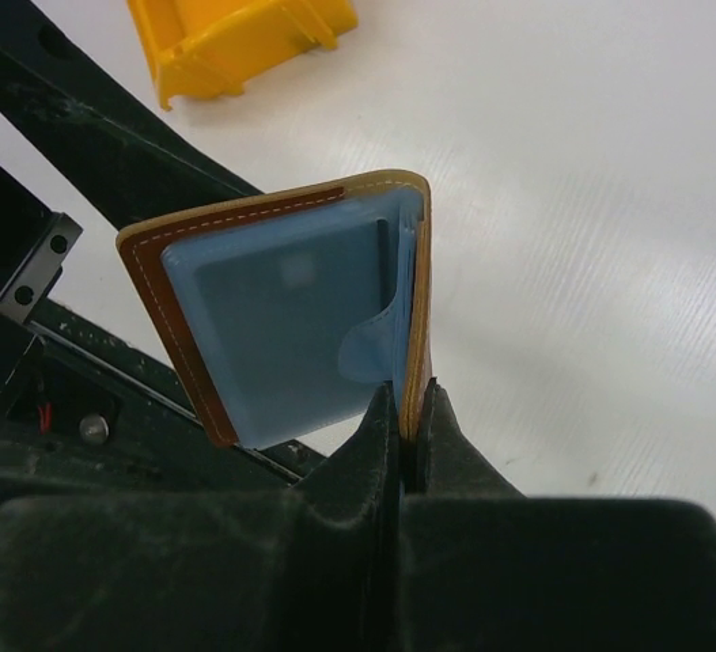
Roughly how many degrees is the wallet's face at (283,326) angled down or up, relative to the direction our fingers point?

5 degrees up.

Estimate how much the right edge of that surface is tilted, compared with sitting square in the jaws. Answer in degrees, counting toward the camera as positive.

-17

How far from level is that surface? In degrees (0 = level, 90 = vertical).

51 degrees.

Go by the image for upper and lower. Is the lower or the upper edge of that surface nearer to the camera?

Upper.

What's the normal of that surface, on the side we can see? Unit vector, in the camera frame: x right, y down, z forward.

x=0.20, y=0.67, z=-0.72

